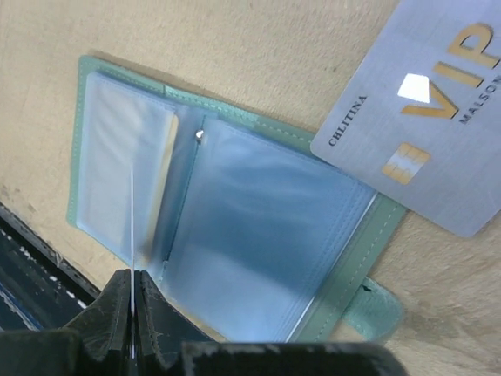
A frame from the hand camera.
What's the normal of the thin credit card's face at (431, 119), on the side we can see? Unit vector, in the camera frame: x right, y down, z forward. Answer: [-0.42, 0.22, -0.88]
